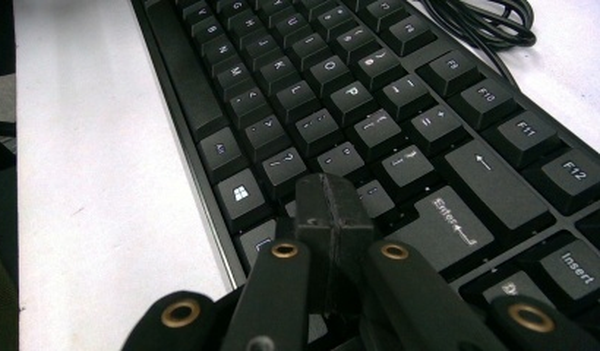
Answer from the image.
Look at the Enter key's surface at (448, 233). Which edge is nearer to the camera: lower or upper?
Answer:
the lower edge
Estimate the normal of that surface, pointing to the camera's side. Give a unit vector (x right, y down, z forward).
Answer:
(-0.18, -0.45, -0.88)
